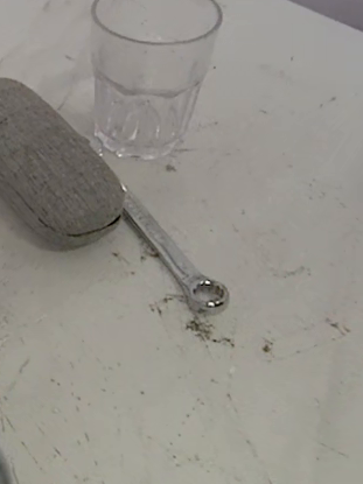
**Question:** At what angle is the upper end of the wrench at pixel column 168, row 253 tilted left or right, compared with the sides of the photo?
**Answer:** left by 40 deg

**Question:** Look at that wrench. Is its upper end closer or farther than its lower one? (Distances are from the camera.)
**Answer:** farther

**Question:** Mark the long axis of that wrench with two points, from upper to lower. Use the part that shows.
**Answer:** column 120, row 195 and column 217, row 312

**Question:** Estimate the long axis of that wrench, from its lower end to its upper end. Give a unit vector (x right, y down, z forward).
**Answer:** x=-0.55, y=-0.62, z=0.56

